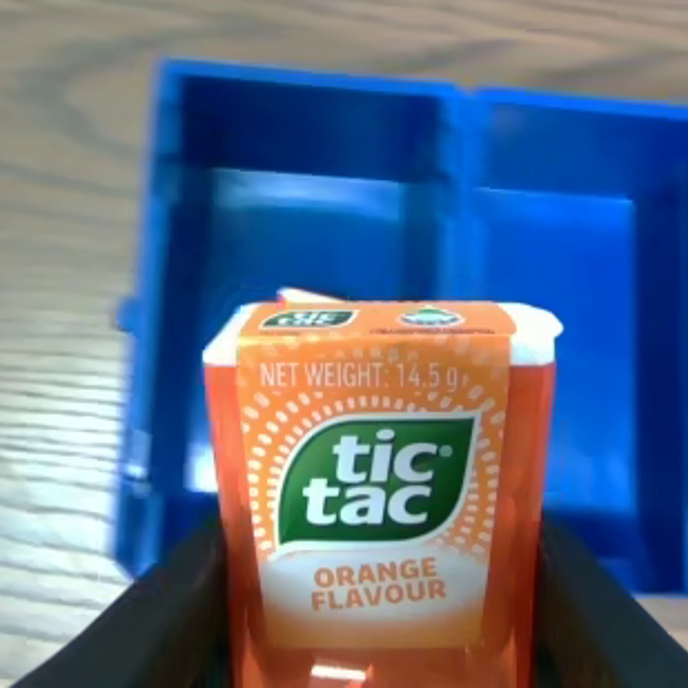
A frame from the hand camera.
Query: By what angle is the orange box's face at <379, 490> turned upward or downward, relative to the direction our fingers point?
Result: 15° upward
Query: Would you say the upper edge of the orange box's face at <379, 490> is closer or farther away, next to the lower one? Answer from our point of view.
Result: closer
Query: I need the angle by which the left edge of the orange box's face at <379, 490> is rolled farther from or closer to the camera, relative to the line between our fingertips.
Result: 3° closer to the camera
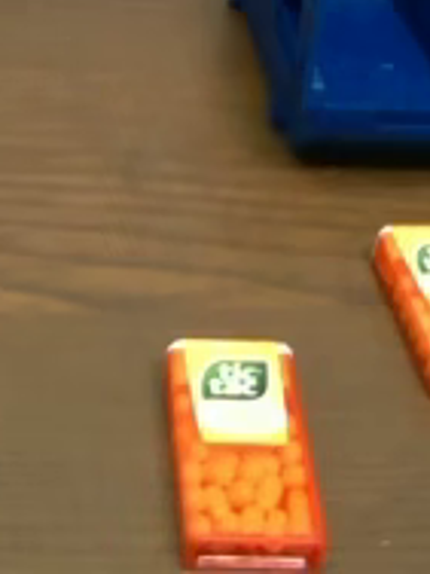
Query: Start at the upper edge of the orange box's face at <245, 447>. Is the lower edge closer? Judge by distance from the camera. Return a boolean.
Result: true
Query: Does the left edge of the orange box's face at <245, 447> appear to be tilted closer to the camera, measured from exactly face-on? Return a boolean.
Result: true
